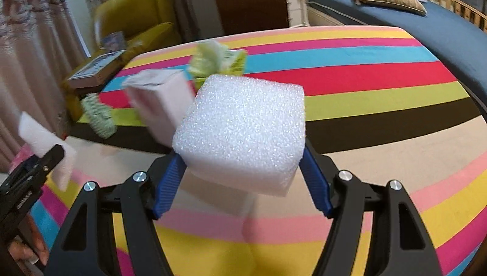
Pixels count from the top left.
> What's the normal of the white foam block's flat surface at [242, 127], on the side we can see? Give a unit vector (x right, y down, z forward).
[-0.06, -0.41, -0.91]
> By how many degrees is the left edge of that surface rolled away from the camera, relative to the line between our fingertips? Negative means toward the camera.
3
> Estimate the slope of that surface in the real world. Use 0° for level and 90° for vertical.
16°
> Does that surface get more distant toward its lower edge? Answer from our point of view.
no
